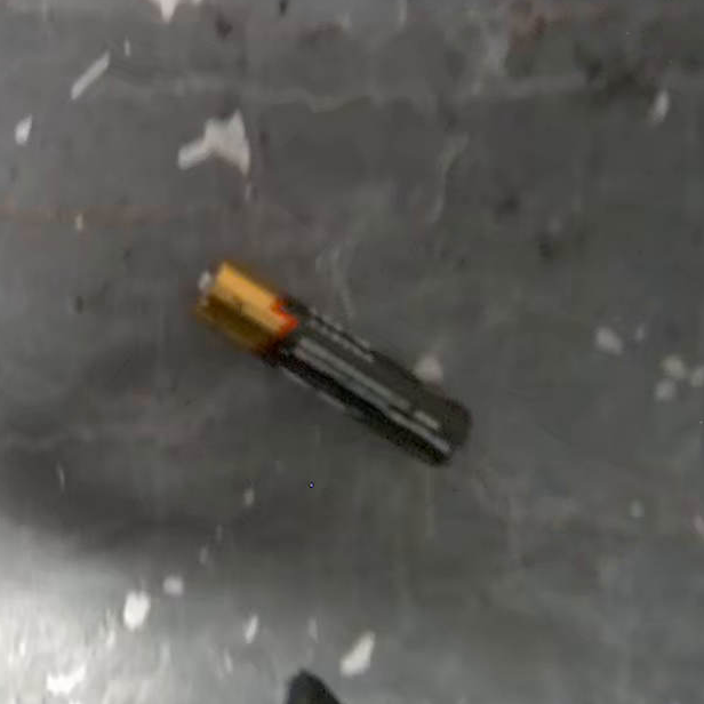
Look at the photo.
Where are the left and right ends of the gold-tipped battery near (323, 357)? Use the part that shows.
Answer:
(199, 280) and (464, 445)
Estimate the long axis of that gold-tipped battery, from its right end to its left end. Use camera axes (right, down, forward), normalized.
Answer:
x=-0.81, y=-0.49, z=-0.32
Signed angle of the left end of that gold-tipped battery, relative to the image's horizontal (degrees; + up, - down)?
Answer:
32
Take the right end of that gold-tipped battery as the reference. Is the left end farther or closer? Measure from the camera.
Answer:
Closer
